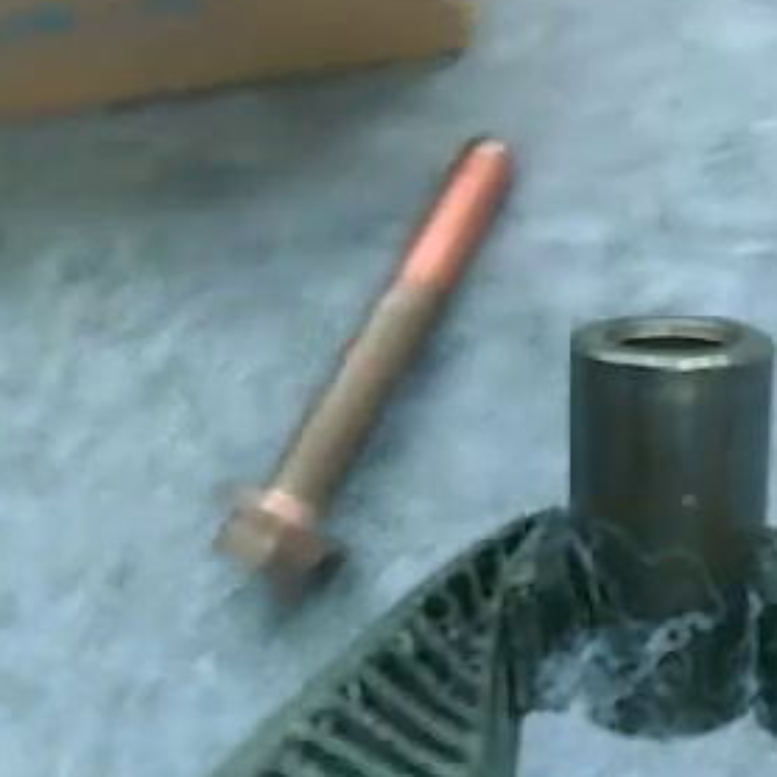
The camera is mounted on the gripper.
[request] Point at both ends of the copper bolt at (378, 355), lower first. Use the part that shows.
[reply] (244, 583) and (503, 142)
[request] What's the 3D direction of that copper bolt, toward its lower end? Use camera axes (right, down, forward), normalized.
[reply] [-0.47, 0.86, -0.17]
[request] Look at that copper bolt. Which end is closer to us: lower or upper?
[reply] lower
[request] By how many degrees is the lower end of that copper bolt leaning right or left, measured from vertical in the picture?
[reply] left by 30°
